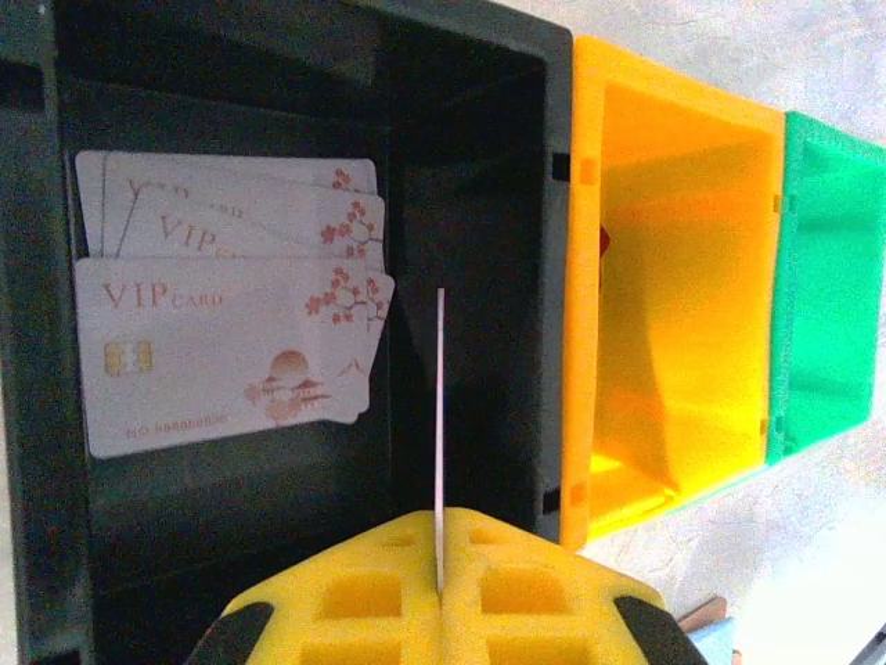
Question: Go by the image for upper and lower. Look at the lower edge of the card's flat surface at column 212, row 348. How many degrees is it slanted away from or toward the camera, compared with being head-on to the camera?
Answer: away from the camera by 7°

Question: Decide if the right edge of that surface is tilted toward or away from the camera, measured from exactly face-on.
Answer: away from the camera

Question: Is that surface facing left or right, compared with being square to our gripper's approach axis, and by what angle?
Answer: right by 36°

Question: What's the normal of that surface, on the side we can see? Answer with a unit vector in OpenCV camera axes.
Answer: x=0.58, y=0.09, z=-0.81

